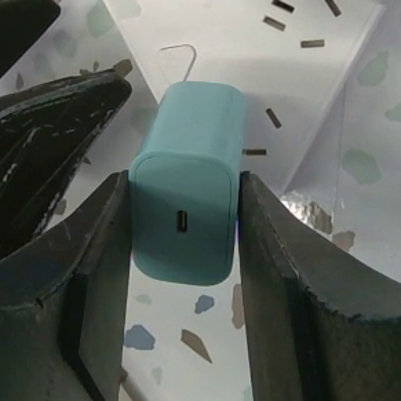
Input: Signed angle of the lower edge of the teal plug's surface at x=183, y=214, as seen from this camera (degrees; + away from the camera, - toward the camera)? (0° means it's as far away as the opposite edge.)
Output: 32
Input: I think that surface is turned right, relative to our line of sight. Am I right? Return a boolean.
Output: False
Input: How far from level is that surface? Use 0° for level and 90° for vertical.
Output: 26 deg
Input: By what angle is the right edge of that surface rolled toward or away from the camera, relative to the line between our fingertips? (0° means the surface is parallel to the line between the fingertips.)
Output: Toward by 7 deg
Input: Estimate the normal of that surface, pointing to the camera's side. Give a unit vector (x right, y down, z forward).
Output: (-0.11, 0.51, -0.85)
